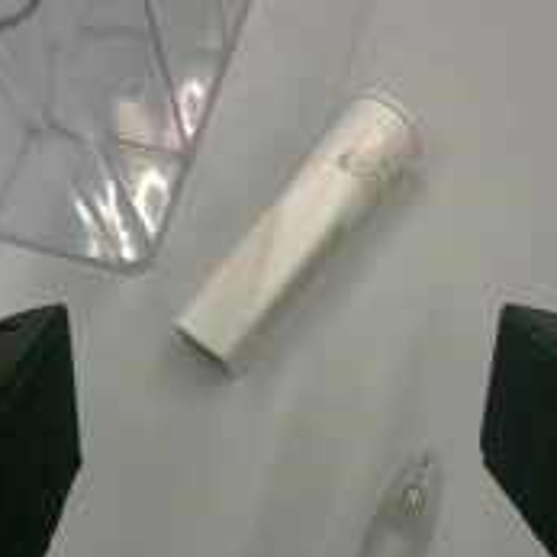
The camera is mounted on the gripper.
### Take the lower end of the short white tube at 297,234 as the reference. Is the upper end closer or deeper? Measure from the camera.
Deeper

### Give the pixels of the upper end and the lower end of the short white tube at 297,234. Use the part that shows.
405,112 and 198,345

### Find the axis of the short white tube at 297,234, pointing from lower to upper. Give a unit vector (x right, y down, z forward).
[0.65, -0.73, 0.23]

